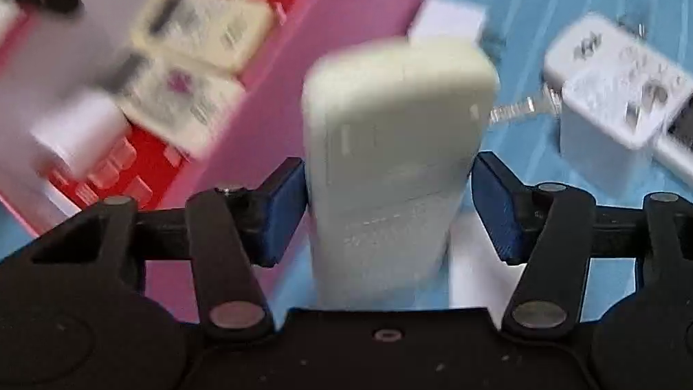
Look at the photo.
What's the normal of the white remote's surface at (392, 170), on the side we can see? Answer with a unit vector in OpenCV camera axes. (0.22, 0.75, -0.63)
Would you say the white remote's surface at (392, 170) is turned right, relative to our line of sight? Yes.
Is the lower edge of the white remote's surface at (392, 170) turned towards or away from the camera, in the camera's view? Away.
